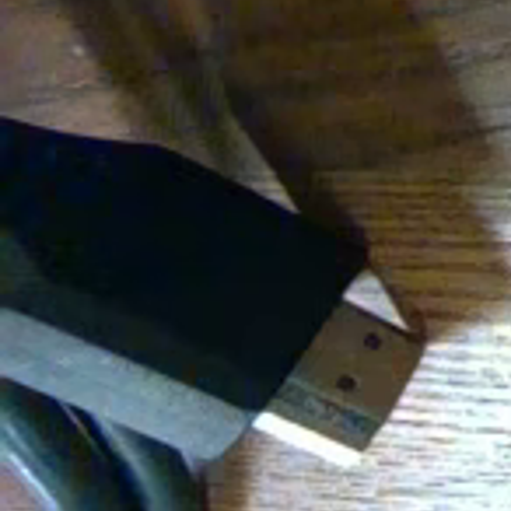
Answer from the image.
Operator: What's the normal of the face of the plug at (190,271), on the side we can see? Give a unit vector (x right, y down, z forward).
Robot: [0.25, -0.34, -0.91]
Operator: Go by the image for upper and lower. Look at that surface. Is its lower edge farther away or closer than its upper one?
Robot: closer
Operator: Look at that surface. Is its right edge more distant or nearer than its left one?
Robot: more distant
